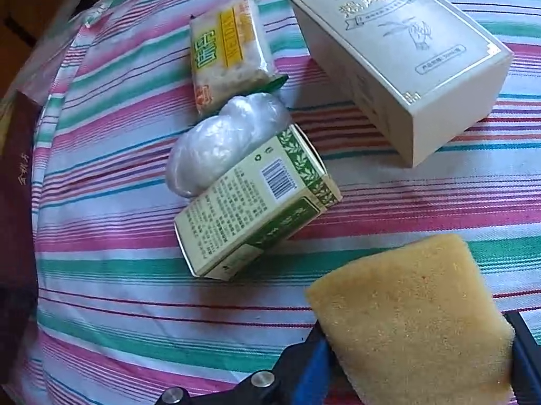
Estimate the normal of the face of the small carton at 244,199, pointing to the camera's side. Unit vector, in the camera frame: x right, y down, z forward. (-0.42, -0.25, -0.87)
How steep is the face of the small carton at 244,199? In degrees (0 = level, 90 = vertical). 0 degrees.
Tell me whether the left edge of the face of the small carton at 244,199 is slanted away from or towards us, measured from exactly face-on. Away.
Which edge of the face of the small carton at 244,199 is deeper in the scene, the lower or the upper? Upper.
